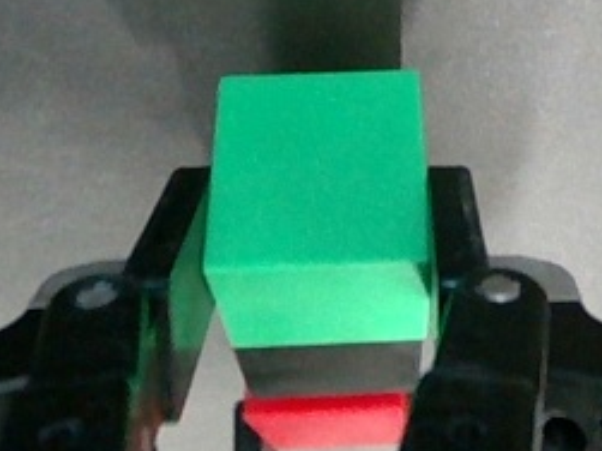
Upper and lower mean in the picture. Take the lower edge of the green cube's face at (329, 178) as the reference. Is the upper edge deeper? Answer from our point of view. yes
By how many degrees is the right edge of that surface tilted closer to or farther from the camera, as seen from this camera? 3 degrees closer to the camera
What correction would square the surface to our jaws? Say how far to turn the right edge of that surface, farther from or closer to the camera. turn it 1 degree closer to the camera
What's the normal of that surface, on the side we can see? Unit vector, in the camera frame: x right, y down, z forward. [-0.07, -0.46, -0.89]
